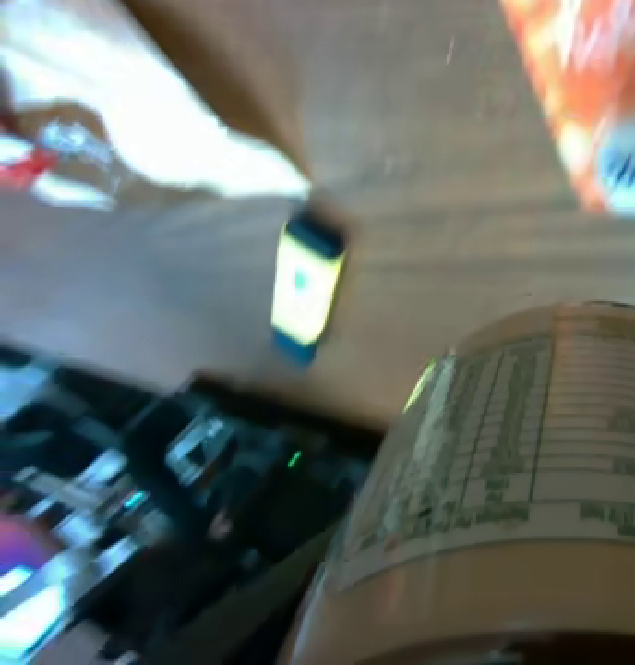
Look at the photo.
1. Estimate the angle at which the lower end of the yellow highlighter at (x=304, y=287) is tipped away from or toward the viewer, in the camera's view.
Away by 59°.
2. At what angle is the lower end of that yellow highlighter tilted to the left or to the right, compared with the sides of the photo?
Left by 7°.
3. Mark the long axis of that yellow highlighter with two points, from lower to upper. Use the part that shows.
(x=294, y=361) and (x=314, y=213)
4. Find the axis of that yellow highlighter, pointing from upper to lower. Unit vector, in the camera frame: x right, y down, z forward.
(-0.08, 0.47, 0.88)
